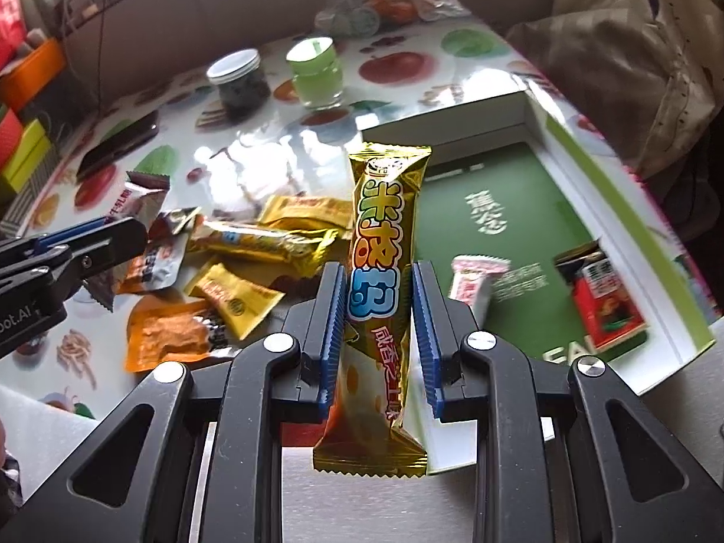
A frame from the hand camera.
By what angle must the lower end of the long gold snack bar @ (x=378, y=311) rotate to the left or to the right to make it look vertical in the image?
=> turn it 5 degrees right
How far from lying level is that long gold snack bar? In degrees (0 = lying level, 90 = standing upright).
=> 11 degrees
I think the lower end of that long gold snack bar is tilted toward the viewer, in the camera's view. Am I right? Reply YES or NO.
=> YES
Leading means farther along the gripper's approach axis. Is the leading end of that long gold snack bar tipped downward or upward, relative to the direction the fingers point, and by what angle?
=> 40 degrees up
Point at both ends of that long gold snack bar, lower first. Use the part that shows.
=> (x=363, y=474) and (x=391, y=145)
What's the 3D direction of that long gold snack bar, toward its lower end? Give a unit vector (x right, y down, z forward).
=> (-0.10, 0.93, -0.34)
